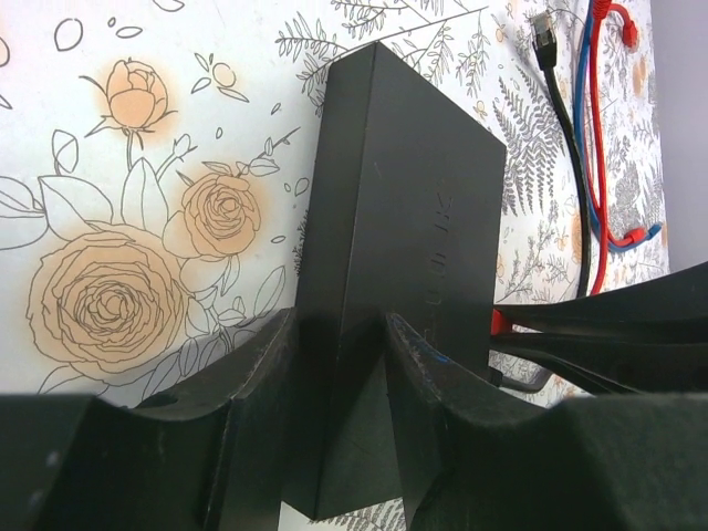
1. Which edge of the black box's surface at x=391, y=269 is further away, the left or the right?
The right edge
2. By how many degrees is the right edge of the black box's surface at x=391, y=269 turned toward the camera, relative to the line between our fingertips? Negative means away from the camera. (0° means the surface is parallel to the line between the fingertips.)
-43
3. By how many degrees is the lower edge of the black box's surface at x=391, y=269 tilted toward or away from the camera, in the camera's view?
Away from the camera by 1°
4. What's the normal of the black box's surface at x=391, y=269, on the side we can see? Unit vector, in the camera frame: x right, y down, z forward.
(0.69, 0.01, -0.72)
